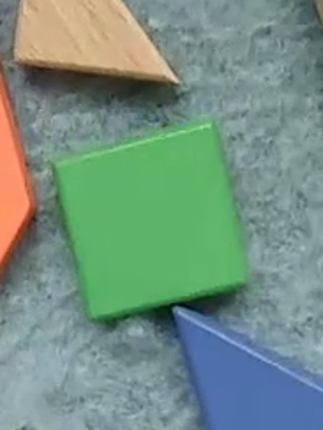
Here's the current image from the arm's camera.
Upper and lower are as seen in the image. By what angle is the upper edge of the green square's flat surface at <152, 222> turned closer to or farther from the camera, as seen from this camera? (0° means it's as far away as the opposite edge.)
2° closer
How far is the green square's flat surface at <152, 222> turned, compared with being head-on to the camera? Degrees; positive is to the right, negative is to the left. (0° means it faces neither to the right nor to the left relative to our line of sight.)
-2
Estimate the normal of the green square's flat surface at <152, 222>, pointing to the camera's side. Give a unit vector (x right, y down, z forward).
x=-0.02, y=0.02, z=-1.00
